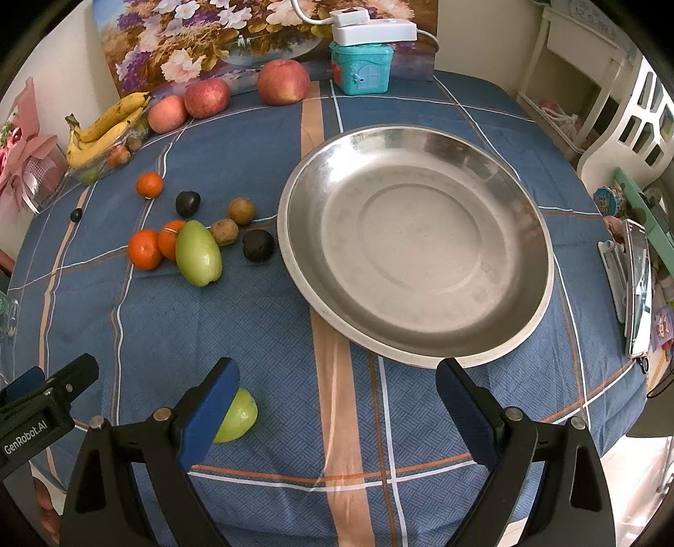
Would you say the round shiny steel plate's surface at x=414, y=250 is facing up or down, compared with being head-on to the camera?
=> Up
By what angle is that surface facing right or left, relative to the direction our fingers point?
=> Left by 3 deg
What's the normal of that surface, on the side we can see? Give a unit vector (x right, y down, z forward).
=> x=-0.04, y=-0.42, z=-0.91
